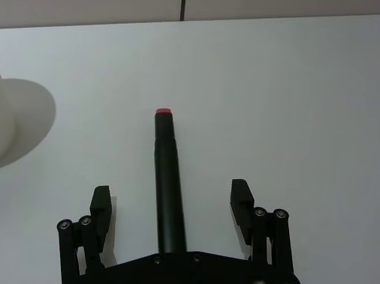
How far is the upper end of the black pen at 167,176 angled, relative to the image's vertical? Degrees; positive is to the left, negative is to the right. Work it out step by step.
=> Ends: upper 162,108; lower 173,252
Result: 4
